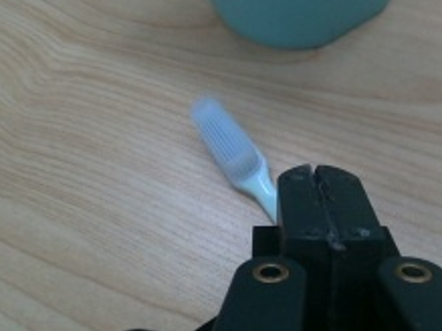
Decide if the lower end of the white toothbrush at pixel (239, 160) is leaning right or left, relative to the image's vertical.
right

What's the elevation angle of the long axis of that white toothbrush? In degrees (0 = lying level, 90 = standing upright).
3°

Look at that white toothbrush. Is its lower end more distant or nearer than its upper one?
nearer

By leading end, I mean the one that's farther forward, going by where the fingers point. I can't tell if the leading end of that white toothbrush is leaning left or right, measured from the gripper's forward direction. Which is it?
left

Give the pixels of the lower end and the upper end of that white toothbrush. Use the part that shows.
(281, 217) and (197, 101)

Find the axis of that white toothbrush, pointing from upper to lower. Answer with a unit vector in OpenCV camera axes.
x=0.49, y=0.72, z=-0.49

